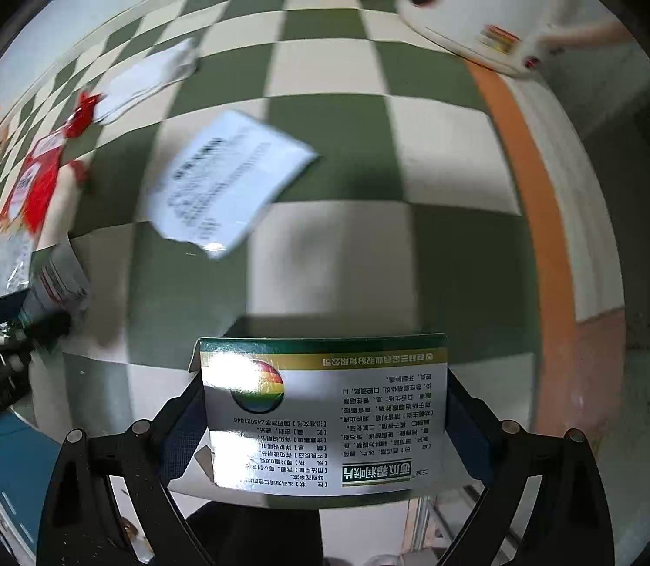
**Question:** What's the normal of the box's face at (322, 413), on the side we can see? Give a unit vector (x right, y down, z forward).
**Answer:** x=-0.03, y=-0.18, z=-0.98

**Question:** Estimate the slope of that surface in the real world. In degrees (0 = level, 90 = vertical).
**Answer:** 2°

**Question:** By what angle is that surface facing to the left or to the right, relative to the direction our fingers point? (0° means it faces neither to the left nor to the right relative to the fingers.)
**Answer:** left by 2°

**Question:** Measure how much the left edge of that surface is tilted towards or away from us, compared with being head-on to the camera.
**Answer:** away by 2°

